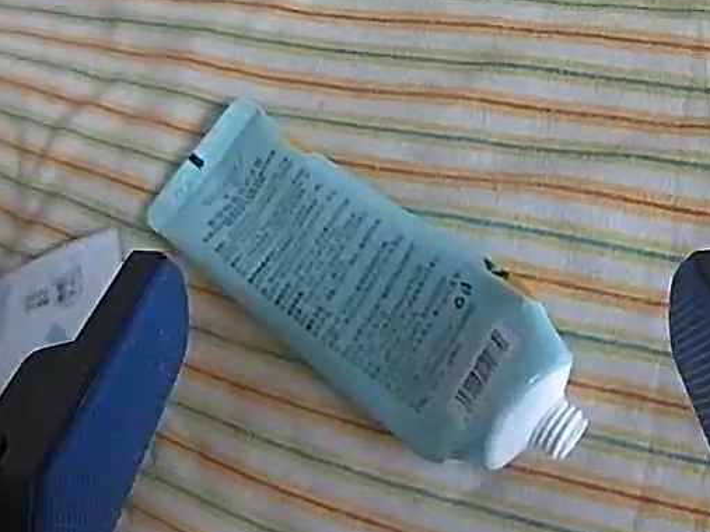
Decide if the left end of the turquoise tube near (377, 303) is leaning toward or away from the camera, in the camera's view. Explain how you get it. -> Ends: left (187, 154); right (574, 442)
Axis, right to left (right, down, forward): [-0.67, -0.50, 0.55]
Result: Away.
